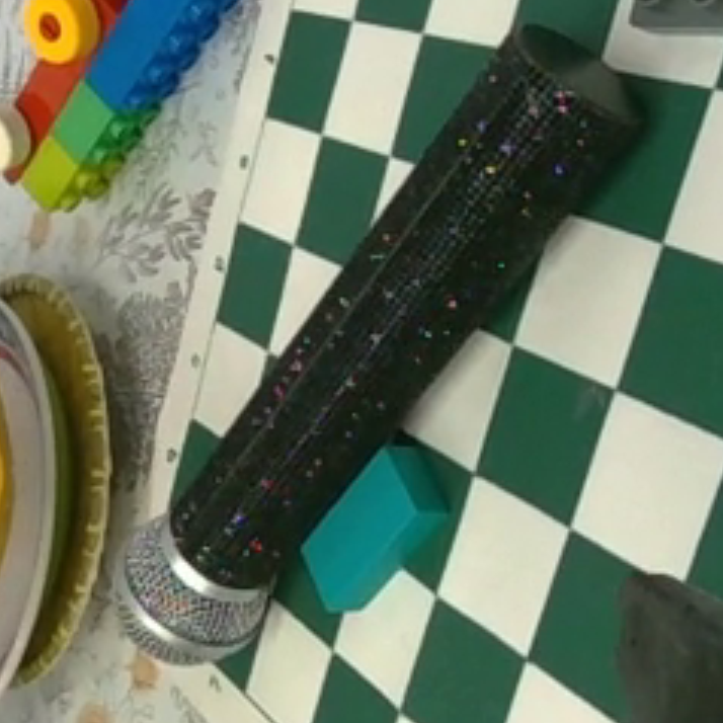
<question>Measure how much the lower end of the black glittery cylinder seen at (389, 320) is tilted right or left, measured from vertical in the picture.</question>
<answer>37° left.</answer>
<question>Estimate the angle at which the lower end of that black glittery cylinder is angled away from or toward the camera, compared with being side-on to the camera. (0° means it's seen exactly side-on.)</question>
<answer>30° away from the camera.</answer>
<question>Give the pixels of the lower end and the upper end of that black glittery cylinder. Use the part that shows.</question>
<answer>(199, 572) and (591, 53)</answer>
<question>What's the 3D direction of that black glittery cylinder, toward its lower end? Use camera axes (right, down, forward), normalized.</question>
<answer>[-0.52, 0.69, 0.50]</answer>
